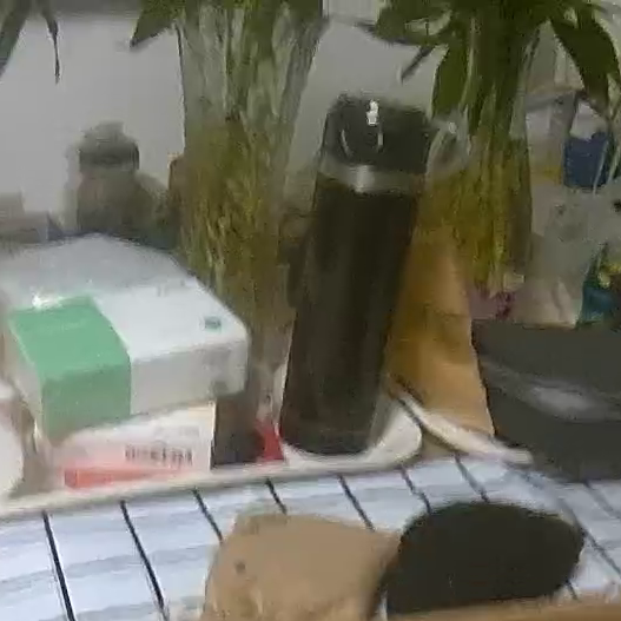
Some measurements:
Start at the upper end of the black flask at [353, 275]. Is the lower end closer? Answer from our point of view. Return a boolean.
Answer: false
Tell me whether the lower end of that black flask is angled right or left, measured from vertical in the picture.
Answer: left
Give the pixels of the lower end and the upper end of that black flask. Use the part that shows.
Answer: [318, 455] and [388, 99]
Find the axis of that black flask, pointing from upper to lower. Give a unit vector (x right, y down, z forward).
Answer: [-0.15, 0.93, 0.33]
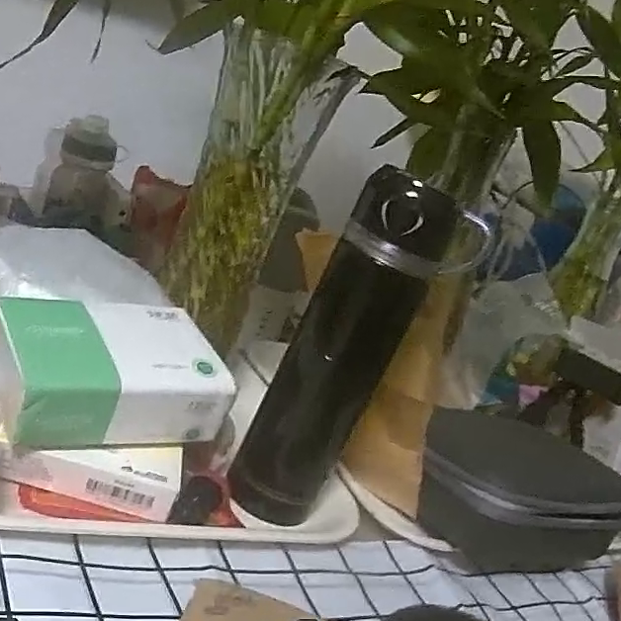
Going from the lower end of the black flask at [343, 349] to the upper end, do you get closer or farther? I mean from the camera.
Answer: closer
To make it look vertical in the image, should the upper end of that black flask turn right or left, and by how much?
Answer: turn it left by 27 deg
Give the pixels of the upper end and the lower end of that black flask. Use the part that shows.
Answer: [424, 181] and [256, 516]
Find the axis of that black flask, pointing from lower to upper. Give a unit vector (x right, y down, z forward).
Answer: [0.42, -0.87, -0.26]
